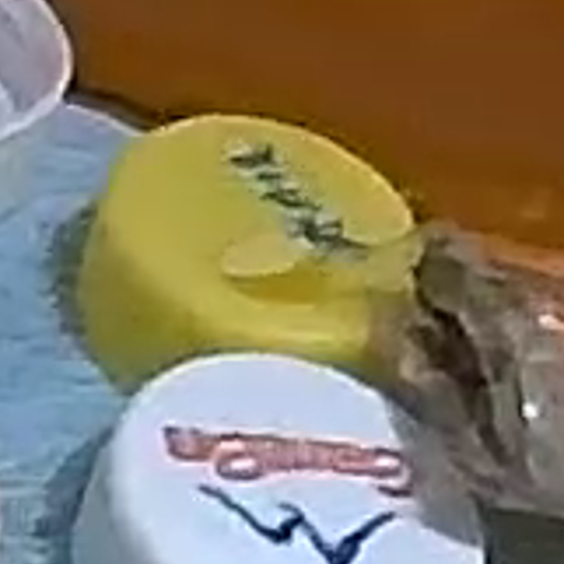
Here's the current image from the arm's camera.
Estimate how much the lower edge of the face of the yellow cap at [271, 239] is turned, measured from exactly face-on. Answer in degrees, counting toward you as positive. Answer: 47
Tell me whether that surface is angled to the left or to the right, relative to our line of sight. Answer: right
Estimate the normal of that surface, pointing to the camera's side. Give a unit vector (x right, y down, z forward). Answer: x=0.23, y=-0.70, z=-0.68
